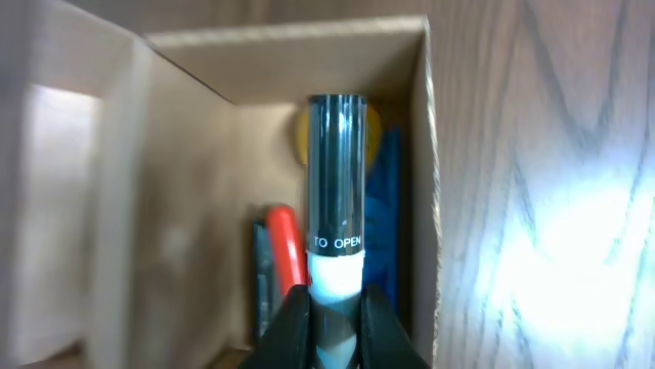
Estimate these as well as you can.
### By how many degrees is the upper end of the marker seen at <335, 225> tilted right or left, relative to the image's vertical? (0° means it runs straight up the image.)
1 degree right

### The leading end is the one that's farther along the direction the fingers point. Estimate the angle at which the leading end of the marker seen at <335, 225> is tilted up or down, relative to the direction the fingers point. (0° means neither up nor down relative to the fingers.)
67 degrees up

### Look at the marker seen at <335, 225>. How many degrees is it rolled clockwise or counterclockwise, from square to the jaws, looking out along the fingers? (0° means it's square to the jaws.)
0 degrees

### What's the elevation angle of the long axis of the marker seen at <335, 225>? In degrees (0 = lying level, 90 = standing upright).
7 degrees

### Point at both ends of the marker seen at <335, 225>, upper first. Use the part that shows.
<337, 94> and <333, 368>

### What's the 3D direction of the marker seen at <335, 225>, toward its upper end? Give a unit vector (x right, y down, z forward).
(0.01, -1.00, -0.06)

